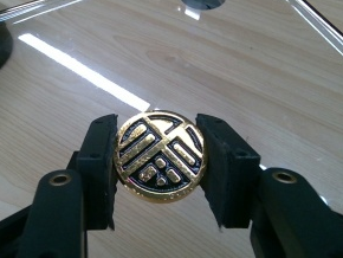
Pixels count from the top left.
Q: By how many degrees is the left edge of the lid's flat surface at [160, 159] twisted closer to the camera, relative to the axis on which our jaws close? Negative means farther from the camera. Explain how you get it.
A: Normal (right, down, forward): x=0.03, y=-0.41, z=-0.91
Line between the fingertips: x=0.99, y=0.00, z=0.15
Result: -6
